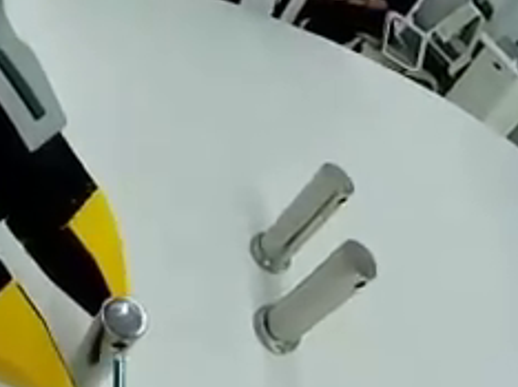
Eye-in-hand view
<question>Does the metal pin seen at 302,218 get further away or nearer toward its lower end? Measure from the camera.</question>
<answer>Further away.</answer>
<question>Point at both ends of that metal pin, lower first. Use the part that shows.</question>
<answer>258,264 and 344,171</answer>
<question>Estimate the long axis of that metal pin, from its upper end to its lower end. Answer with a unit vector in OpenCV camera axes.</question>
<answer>x=-0.53, y=0.64, z=0.56</answer>
